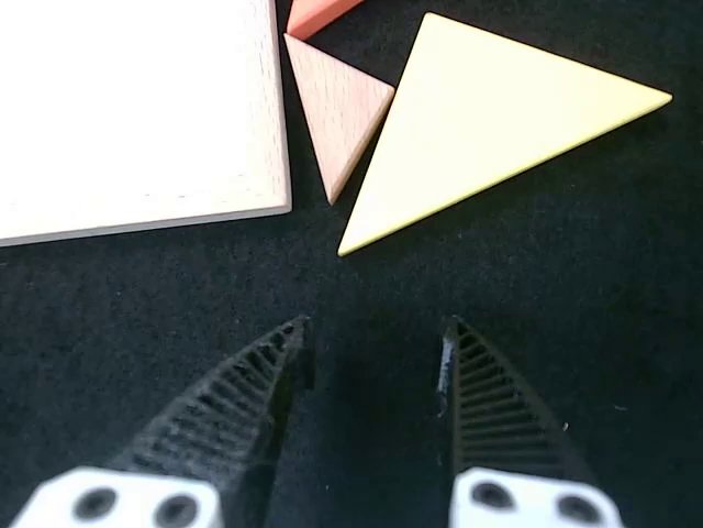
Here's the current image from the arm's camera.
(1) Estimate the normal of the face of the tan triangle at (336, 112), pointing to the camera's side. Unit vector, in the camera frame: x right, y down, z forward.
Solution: (-0.04, -0.07, -1.00)
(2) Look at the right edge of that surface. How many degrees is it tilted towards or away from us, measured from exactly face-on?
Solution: 4 degrees towards
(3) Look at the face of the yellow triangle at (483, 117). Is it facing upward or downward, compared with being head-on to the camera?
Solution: Up
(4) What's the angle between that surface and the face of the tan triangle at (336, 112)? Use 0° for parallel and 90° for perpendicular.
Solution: 3 degrees
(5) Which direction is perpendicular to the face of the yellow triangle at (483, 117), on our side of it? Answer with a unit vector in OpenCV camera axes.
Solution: (-0.05, -0.12, -0.99)
